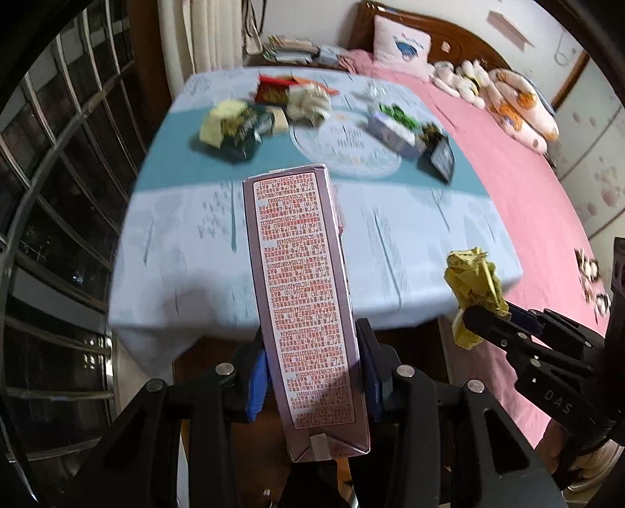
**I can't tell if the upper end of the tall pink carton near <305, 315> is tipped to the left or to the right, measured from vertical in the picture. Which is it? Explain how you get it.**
Ends: upper <284, 168>; lower <331, 460>
Result: left

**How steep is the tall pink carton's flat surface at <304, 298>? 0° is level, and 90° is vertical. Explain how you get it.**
Normal (right, down, forward): (0.01, -0.12, -0.99)
Up: (0.15, -0.43, -0.89)
Result: 21°

